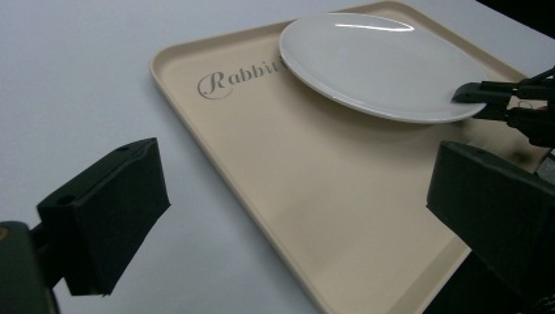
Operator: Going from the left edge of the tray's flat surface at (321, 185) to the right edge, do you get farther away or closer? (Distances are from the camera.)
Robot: farther away
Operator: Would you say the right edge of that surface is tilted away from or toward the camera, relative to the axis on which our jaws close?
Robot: away
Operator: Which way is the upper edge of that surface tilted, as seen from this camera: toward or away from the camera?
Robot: away
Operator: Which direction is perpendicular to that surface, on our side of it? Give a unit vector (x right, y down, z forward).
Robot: (0.19, -0.60, -0.77)
